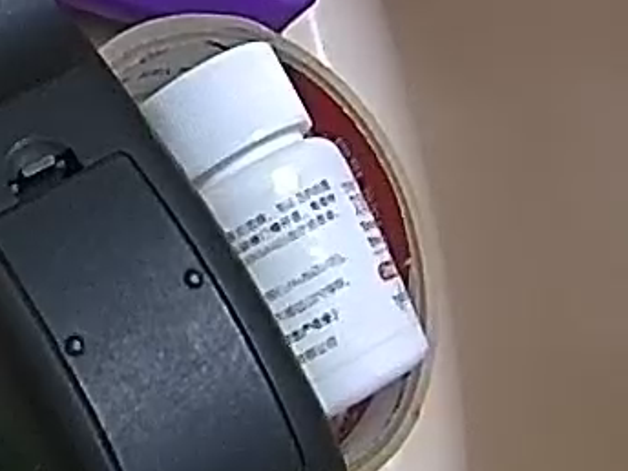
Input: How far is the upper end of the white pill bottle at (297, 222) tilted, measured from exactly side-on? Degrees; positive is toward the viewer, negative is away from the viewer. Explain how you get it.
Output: Ends: upper (196, 60); lower (389, 388)
Axis, lower to upper (right, down, forward): [-0.55, -0.84, 0.02]
Result: -2
